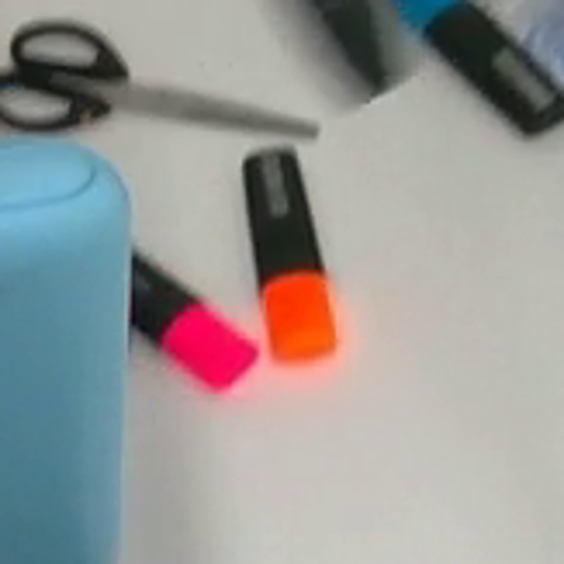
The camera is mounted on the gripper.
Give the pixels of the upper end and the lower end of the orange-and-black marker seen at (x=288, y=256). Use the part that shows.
(x=267, y=149) and (x=308, y=361)
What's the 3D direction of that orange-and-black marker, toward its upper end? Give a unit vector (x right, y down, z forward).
(-0.16, -0.80, 0.58)
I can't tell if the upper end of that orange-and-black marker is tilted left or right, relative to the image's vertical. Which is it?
left
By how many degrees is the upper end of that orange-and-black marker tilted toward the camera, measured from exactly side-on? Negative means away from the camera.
-37
